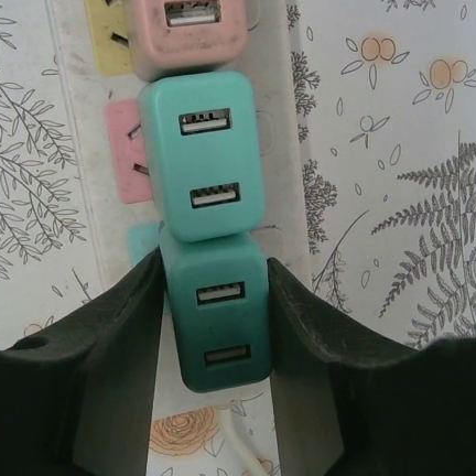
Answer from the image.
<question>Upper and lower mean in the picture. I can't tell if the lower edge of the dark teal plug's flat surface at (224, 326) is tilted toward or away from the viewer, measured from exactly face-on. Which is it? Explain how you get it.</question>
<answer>Normal (right, down, forward): x=0.19, y=0.25, z=-0.95
Result: away from the viewer</answer>
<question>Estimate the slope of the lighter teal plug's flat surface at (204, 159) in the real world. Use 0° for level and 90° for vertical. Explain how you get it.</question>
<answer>Normal (right, down, forward): x=0.21, y=0.29, z=-0.93
Up: x=0.25, y=0.25, z=-0.94
Result: 3 degrees</answer>
